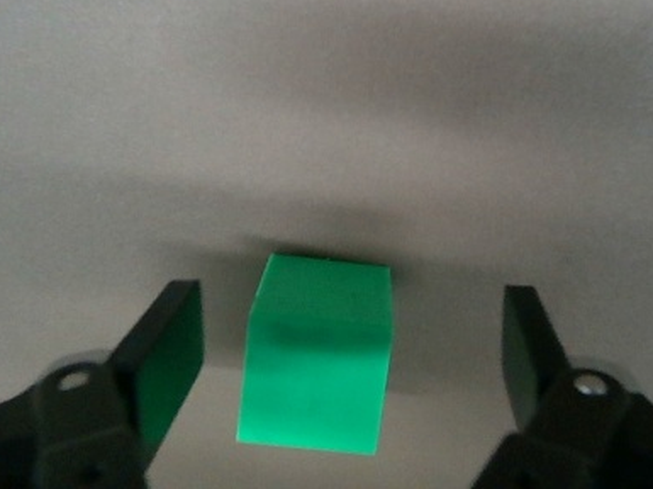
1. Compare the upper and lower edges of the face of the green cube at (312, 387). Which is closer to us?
upper
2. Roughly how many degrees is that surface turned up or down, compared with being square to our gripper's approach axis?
up by 1°
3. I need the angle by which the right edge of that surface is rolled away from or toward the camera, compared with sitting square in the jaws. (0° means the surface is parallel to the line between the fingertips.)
away by 2°
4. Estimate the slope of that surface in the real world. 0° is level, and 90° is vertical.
6°
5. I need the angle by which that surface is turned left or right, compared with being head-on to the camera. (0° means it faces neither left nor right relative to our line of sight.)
left by 5°
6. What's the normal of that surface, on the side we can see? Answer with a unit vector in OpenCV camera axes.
x=-0.07, y=0.30, z=-0.95
